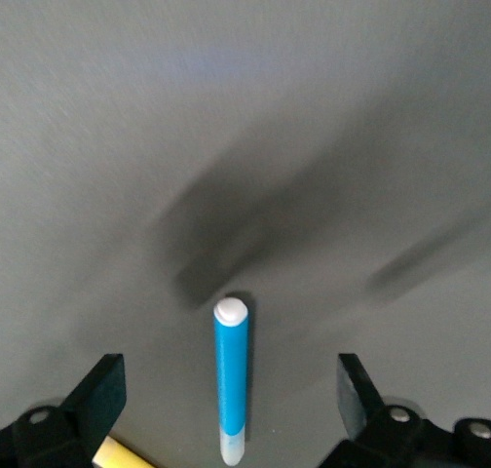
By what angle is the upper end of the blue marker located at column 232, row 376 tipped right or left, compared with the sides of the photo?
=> 0 degrees.
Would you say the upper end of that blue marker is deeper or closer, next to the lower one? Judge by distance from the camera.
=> Closer.
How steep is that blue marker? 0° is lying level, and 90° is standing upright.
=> 1 degree.
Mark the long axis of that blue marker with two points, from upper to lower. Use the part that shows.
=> column 232, row 297 and column 231, row 465
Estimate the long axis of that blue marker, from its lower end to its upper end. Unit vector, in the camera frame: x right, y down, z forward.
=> (0.02, -0.84, -0.54)
